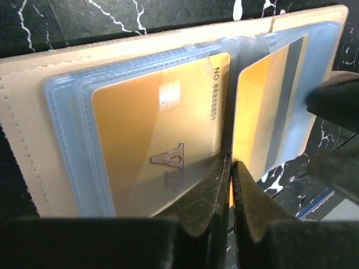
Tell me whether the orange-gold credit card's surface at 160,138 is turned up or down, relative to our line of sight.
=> Down
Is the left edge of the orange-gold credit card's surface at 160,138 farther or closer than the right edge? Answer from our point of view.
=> Closer
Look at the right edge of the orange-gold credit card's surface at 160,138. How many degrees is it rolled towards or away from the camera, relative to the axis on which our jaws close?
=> 39 degrees away
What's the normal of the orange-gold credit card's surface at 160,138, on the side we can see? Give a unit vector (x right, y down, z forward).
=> x=0.50, y=0.52, z=-0.69
